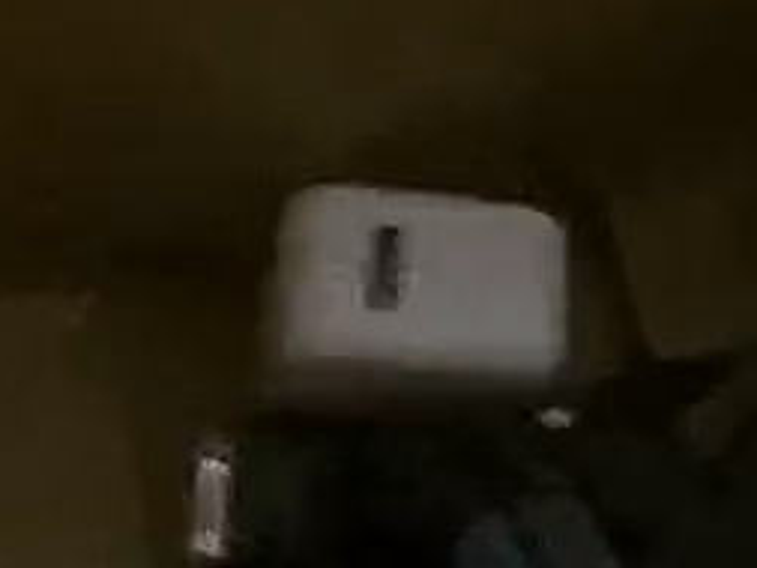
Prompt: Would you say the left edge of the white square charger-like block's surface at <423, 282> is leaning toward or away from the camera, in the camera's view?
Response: Toward the camera

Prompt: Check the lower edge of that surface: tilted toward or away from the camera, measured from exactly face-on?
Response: Toward the camera

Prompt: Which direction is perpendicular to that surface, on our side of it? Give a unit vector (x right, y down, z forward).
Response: x=0.17, y=-0.34, z=-0.93

